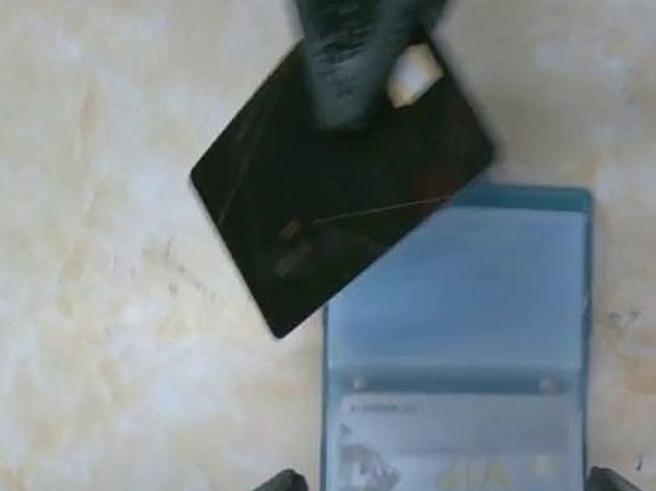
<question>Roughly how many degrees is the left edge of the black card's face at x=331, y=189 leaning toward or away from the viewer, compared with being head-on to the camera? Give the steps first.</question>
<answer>Normal (right, down, forward): (-0.62, 0.12, -0.78)
Result: away by 38 degrees</answer>
